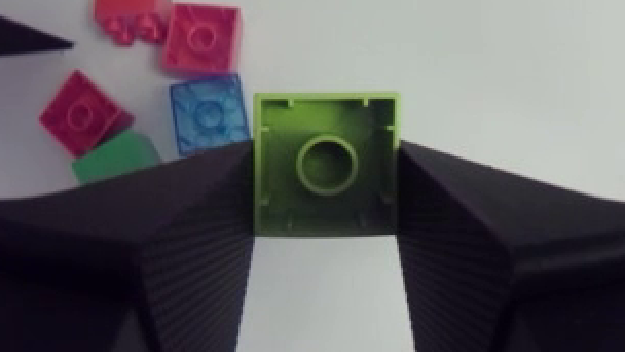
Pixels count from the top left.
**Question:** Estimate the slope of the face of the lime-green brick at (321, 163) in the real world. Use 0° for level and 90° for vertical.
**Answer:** 10 degrees

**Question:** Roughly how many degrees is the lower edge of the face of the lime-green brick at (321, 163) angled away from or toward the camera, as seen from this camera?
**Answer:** 4 degrees away from the camera

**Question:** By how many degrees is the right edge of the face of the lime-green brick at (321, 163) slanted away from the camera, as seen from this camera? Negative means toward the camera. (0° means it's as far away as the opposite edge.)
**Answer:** 1

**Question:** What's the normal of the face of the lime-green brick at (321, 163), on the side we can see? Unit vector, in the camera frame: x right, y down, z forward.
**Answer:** [0.00, 0.10, -0.99]

